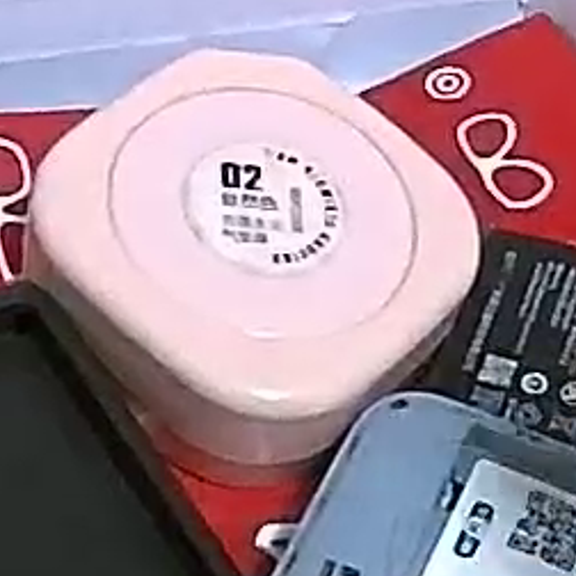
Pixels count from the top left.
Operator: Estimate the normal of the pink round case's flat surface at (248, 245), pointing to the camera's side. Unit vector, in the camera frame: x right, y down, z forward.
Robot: (0.20, -0.55, -0.81)
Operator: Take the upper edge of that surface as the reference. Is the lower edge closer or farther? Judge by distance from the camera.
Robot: closer
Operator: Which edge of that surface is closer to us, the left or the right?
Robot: the left edge
